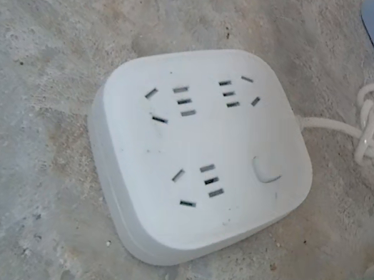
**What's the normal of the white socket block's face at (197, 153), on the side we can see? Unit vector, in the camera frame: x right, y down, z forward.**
(0.33, -0.38, -0.86)

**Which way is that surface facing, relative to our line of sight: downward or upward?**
upward

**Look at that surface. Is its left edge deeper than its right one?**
nope

